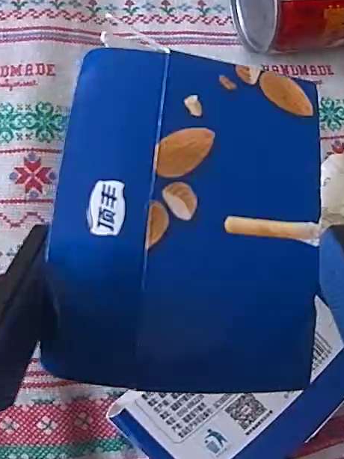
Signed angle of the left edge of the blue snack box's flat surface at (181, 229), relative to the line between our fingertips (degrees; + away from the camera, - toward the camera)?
-12
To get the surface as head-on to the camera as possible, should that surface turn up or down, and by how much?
turn it down by 7°
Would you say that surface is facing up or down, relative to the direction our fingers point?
up
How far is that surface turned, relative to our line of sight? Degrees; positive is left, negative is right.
-12
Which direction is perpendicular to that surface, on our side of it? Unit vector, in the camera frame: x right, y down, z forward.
(0.19, -0.12, -0.97)
